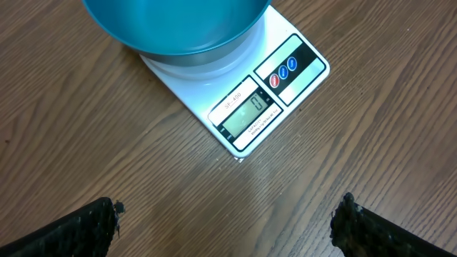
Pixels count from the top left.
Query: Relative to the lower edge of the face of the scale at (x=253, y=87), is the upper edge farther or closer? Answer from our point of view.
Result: farther
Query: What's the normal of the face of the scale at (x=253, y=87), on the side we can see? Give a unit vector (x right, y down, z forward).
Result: (0.04, -0.09, -1.00)
